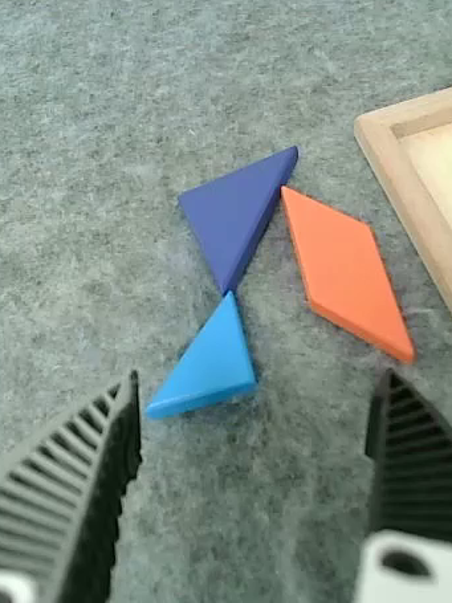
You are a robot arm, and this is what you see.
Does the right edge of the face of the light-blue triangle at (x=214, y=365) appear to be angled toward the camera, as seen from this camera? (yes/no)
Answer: Yes.
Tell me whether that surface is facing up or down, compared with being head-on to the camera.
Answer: Up.
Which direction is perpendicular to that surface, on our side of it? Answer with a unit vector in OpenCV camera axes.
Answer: [-0.20, -0.51, -0.84]
